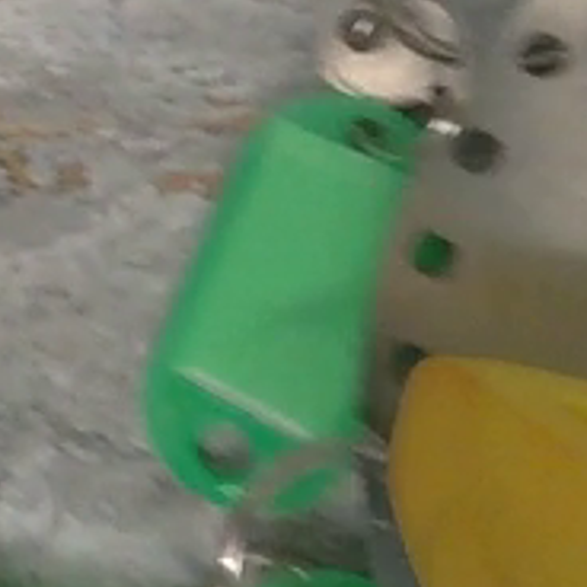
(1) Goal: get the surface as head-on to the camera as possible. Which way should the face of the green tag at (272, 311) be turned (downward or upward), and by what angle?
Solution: Turn it upward by 13 deg.
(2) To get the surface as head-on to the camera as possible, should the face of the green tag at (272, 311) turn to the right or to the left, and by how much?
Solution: Turn it to the right by 7 deg.
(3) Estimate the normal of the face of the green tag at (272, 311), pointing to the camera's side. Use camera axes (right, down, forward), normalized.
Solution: [-0.11, 0.21, -0.97]
